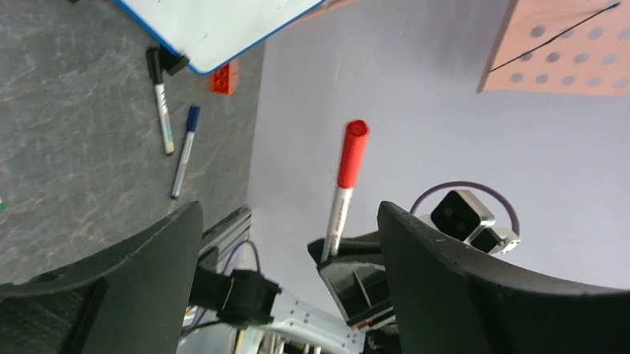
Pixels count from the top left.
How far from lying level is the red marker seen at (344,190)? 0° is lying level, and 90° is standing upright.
4°

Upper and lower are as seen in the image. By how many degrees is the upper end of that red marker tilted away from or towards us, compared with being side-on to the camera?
towards by 48°

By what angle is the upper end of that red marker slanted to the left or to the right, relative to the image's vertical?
right by 13°

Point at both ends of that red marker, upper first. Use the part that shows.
(360,120) and (326,262)

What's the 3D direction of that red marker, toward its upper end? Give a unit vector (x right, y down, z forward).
[0.11, -0.71, -0.70]

